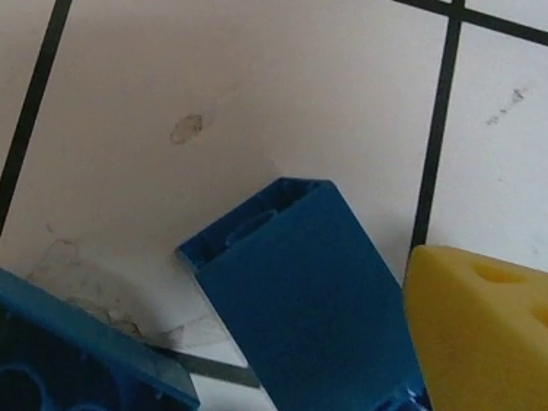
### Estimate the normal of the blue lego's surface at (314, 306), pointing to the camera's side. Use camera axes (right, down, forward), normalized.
(0.24, 0.12, -0.96)

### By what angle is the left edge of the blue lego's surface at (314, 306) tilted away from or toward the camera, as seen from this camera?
18 degrees toward.

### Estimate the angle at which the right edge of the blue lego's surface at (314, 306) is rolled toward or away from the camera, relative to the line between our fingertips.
5 degrees away.

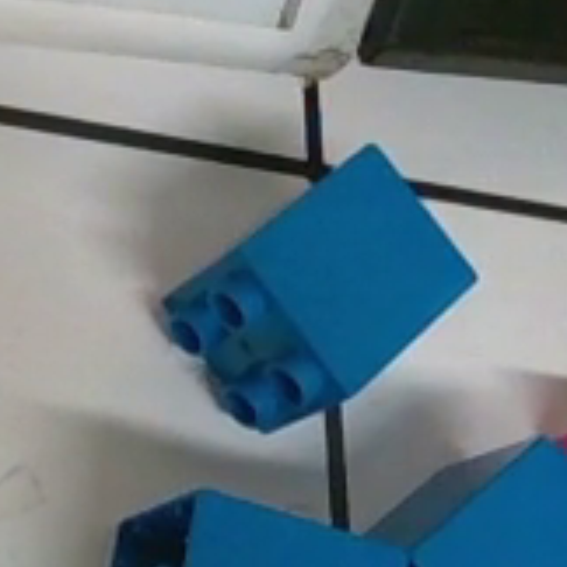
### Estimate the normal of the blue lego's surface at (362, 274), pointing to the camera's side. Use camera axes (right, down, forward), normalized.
(0.48, -0.30, -0.83)

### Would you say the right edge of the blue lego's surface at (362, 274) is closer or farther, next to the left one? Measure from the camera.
Farther.

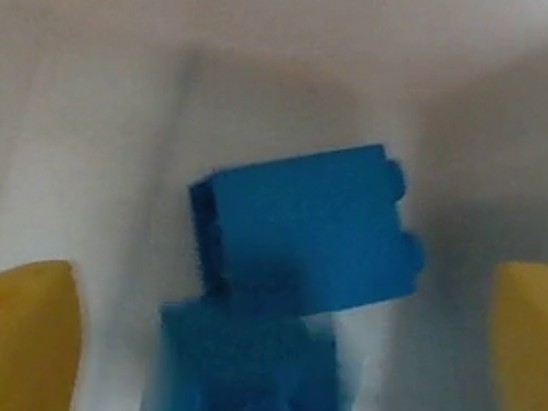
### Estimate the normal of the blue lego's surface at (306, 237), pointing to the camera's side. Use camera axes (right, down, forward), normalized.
(0.22, -0.02, -0.98)

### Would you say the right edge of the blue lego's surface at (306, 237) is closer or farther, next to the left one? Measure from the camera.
Farther.

